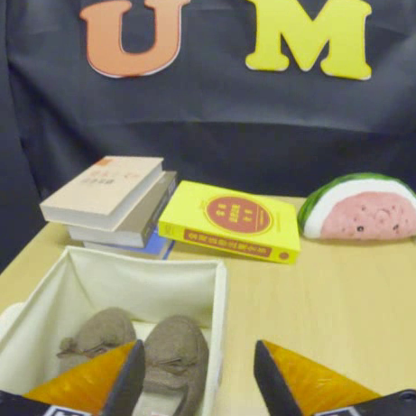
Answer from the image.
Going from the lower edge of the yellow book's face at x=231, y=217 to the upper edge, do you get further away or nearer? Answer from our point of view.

Further away

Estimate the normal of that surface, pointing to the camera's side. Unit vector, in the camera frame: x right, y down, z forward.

[0.17, -0.81, -0.57]

